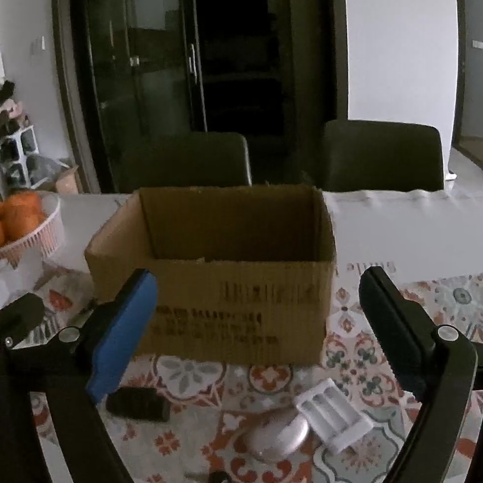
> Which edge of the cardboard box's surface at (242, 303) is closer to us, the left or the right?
the right edge
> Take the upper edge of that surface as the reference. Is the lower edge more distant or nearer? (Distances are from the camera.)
more distant
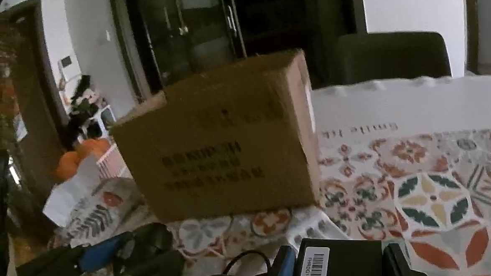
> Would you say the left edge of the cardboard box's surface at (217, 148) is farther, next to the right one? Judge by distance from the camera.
yes
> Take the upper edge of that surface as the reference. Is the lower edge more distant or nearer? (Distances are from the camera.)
more distant
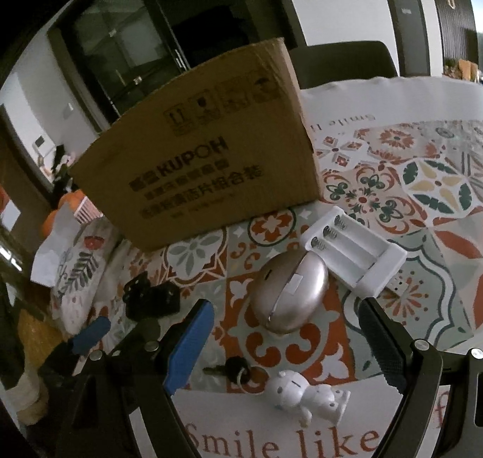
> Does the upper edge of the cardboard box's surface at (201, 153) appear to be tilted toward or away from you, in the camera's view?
toward me
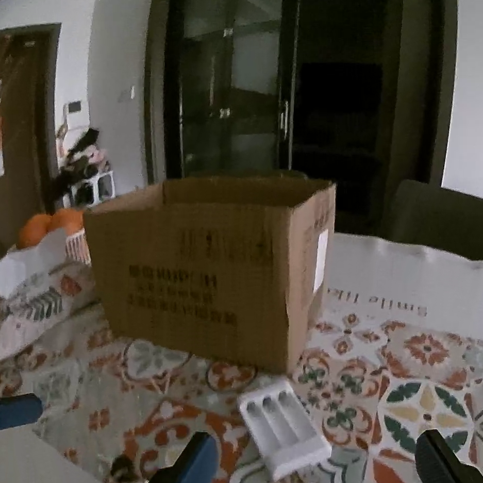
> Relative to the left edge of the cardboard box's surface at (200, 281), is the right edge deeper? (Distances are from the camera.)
no
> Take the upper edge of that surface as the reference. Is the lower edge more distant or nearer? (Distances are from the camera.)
more distant
